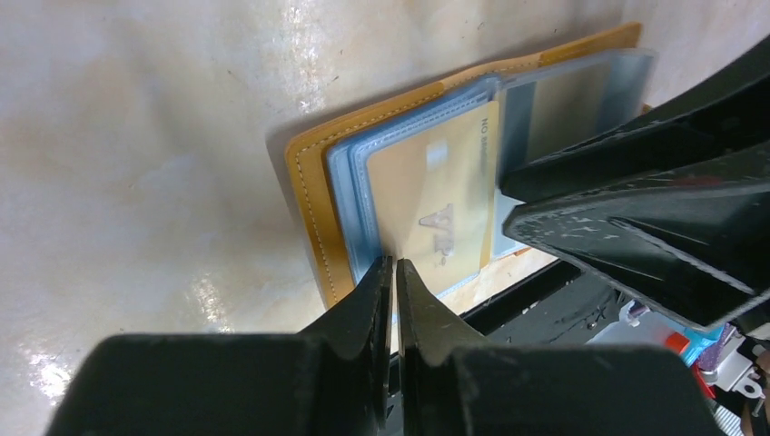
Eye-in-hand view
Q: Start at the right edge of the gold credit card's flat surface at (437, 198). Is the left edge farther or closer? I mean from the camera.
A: Closer.
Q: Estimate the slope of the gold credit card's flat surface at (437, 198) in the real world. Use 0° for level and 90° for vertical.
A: 2°.
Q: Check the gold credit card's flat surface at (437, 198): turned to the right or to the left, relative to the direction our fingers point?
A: Right.
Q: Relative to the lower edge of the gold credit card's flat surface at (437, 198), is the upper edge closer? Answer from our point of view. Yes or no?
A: Yes.
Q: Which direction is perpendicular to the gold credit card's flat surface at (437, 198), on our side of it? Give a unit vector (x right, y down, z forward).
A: [0.51, 0.49, -0.71]
